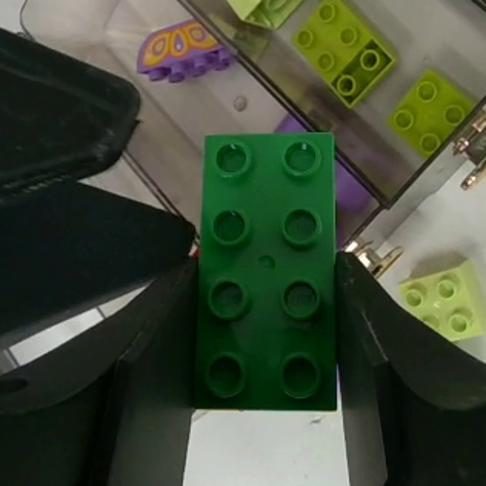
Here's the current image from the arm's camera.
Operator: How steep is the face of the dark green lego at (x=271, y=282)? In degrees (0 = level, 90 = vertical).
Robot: 33 deg
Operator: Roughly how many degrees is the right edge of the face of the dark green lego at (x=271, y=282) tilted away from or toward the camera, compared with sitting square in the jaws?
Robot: toward the camera by 1 deg
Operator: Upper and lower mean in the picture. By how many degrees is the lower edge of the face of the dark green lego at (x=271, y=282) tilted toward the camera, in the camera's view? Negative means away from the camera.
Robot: 5
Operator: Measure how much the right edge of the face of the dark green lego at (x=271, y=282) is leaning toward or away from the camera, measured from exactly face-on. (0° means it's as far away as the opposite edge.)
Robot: toward the camera by 3 deg
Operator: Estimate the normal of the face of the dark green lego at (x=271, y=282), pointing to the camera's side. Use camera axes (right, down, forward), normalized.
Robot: x=-0.10, y=-0.14, z=-0.98
